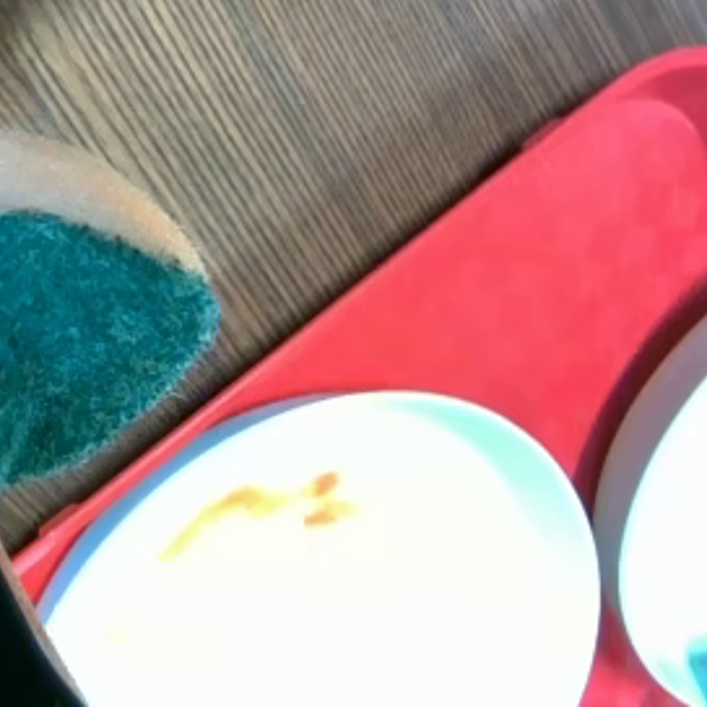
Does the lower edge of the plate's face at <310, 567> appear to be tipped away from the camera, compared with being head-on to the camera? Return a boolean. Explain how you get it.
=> Normal (right, down, forward): (0.63, 0.32, -0.71)
Result: true
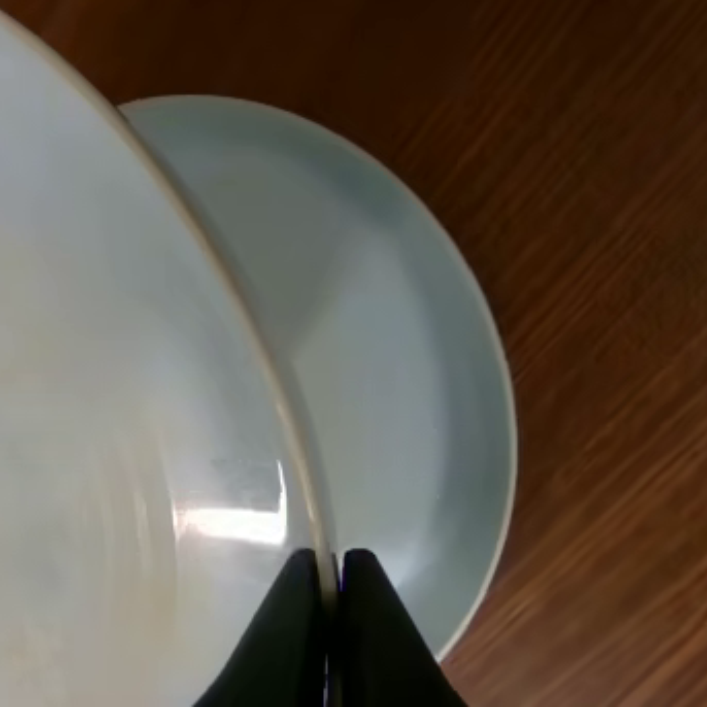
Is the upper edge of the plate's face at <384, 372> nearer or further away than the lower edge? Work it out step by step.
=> Normal (right, down, forward): (-0.24, 0.11, -0.96)
Result: nearer
